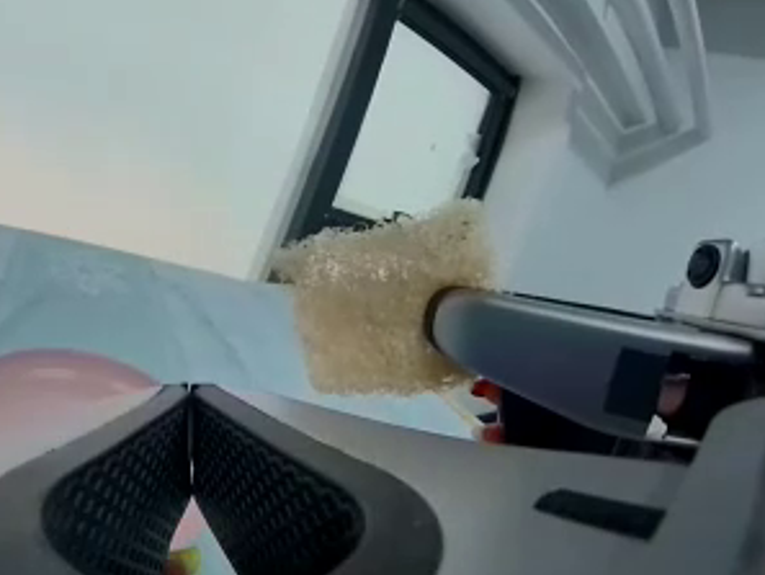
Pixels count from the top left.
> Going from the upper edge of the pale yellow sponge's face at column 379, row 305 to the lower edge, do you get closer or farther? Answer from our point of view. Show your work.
Normal (right, down, forward): [-0.16, 0.18, -0.97]
Result: farther
